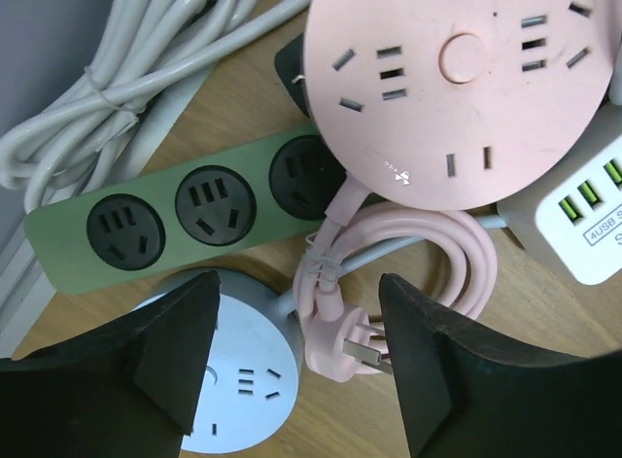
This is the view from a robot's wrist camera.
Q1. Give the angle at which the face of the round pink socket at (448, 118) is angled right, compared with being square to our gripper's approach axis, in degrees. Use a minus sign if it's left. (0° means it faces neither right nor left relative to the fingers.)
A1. -2

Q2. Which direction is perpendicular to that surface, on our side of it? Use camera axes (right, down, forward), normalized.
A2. x=-0.03, y=0.34, z=-0.94

